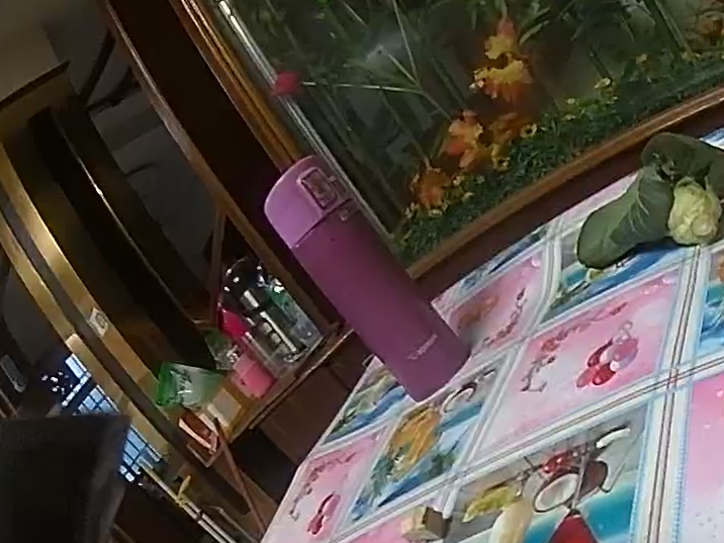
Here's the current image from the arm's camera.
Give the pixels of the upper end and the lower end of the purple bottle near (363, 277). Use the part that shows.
(290, 167) and (443, 385)
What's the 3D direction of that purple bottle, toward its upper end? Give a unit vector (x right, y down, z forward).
x=-0.60, y=-0.79, z=-0.08
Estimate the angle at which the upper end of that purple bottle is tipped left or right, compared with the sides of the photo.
left by 35°
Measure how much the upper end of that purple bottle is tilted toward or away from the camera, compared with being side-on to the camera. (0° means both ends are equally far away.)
toward by 5°
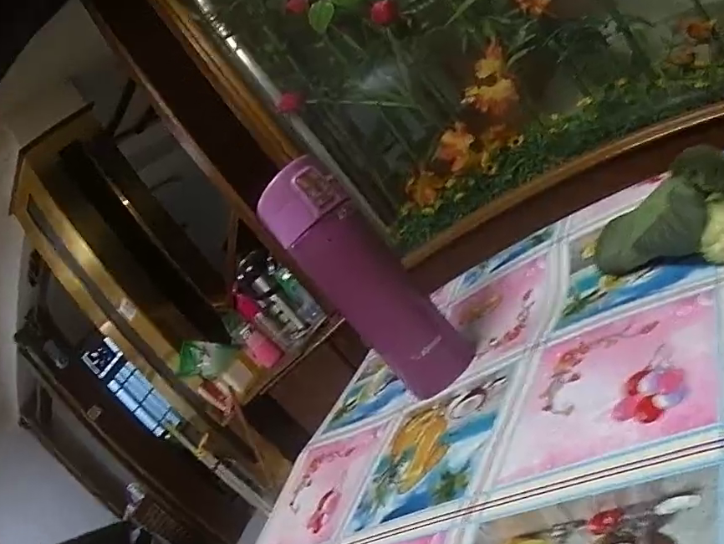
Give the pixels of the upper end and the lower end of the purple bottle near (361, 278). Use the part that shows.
(276, 174) and (450, 384)
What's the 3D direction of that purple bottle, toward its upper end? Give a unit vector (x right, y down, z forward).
x=-0.64, y=-0.76, z=-0.10
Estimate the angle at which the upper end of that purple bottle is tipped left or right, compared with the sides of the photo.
left by 40°
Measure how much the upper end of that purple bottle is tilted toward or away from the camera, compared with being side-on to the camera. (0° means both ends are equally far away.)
toward by 7°
